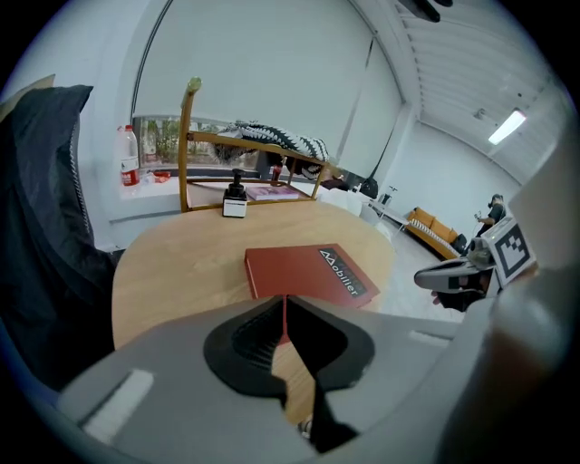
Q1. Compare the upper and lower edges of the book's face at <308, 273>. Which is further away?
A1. Upper.

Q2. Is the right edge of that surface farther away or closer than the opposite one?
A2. Farther away.

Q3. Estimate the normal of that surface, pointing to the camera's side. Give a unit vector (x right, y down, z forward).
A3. (0.30, -0.78, -0.54)

